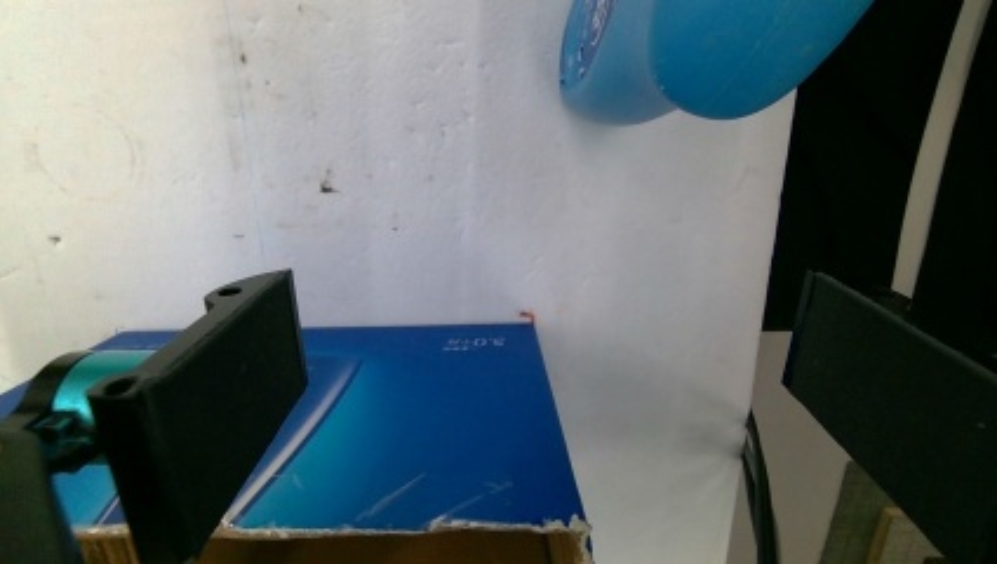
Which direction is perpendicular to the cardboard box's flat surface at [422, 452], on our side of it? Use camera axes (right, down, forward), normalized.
[-0.01, -0.96, -0.28]
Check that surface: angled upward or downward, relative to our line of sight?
up
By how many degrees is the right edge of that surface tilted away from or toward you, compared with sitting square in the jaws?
toward by 1°
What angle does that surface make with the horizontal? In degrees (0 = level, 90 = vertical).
90°
